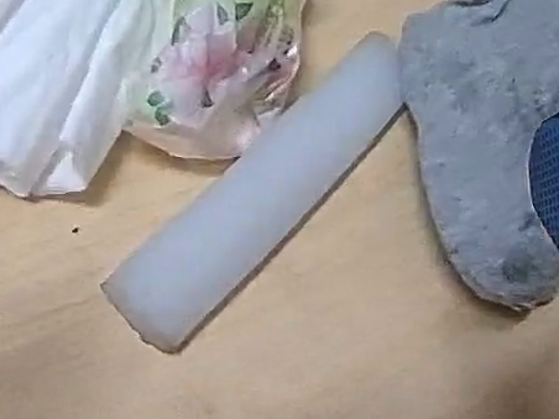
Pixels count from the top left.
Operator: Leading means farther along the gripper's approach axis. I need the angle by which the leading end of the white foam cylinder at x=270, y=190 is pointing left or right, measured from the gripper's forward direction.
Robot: Right by 42 degrees.
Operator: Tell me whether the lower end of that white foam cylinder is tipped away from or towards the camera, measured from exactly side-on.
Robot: Towards the camera.
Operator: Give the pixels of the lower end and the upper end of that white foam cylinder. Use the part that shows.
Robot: x=130, y=329 and x=402, y=43
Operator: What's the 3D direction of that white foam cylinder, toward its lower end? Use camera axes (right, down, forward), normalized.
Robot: x=-0.59, y=0.66, z=-0.46
